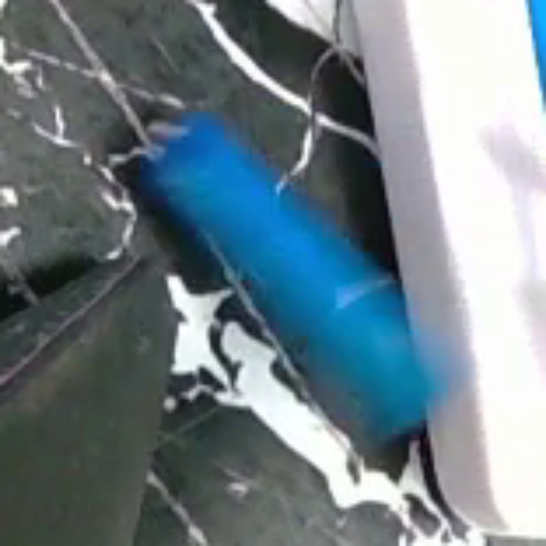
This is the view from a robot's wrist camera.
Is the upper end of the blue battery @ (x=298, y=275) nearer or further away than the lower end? Nearer.
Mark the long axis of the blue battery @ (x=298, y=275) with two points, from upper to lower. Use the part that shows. (x=170, y=130) and (x=426, y=420)
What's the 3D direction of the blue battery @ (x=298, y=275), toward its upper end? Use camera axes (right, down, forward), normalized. x=-0.64, y=-0.72, z=-0.27
